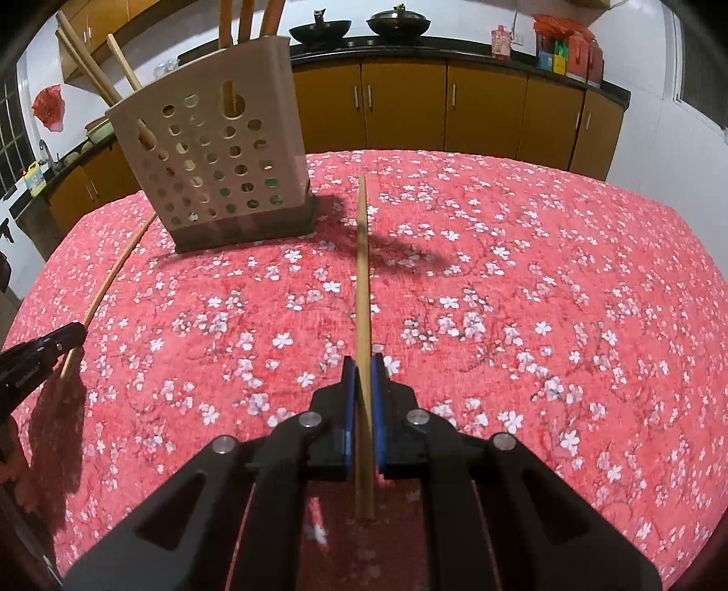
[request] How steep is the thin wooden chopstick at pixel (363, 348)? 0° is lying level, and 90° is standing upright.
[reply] 1°
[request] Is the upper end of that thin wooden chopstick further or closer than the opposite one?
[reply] further
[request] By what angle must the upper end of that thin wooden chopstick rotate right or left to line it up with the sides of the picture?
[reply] turn it 1° right
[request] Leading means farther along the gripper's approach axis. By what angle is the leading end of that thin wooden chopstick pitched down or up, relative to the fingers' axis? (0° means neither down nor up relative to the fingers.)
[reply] 35° up
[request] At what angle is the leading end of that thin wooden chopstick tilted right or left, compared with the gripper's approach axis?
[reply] 1° left
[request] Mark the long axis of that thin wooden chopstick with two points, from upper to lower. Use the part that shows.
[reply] (361, 174) and (366, 519)
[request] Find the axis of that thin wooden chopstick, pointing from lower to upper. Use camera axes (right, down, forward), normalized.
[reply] [-0.01, -0.76, 0.65]
